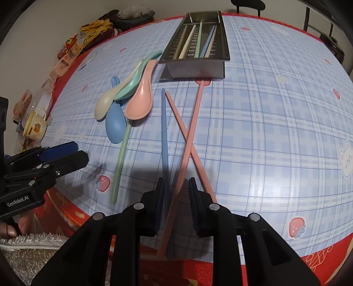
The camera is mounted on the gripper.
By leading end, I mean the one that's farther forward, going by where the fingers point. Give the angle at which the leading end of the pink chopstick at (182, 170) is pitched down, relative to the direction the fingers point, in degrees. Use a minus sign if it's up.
-58
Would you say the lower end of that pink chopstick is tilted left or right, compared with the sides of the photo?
Left
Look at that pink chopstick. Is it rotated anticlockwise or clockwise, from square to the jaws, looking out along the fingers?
Clockwise
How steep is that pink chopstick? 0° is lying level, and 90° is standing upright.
1 degree
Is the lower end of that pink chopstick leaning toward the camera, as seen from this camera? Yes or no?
Yes
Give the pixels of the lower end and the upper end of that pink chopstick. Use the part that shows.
(159, 258) and (202, 80)
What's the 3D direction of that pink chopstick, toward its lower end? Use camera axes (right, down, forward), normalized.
(-0.24, 0.92, -0.31)
